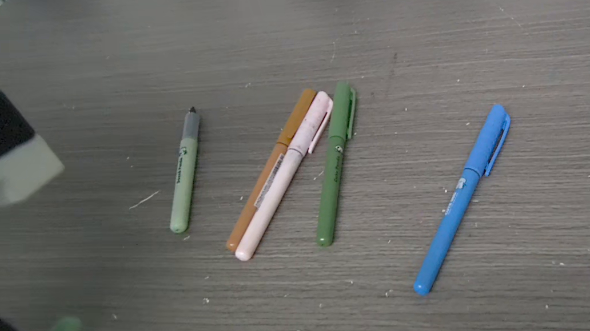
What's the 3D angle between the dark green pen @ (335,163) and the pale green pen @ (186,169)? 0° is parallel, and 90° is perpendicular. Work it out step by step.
Ends: upper (347,82); lower (322,246)
Axis, lower to upper (right, down, forward): [0.18, -0.81, 0.56]
Other ends: upper (193,107); lower (178,233)
Other axis, lower to upper: [-0.07, -0.75, 0.66]
Result: 15 degrees.

